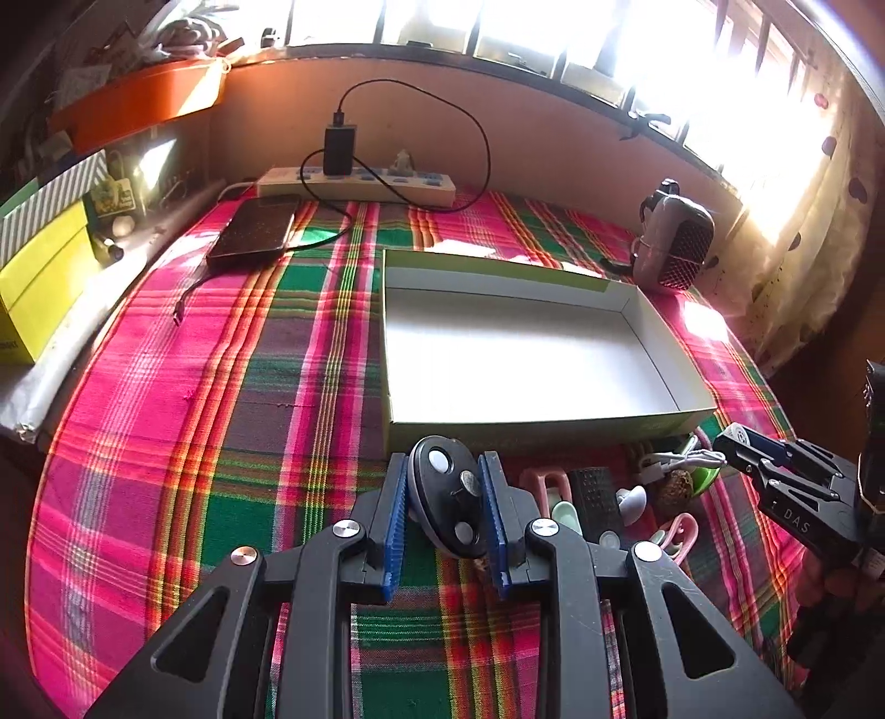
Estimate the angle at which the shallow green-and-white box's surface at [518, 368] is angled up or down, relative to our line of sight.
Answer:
Up by 43°
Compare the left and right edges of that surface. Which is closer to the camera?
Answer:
The left edge
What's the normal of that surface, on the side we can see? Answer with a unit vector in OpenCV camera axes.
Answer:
[0.19, -0.66, -0.73]
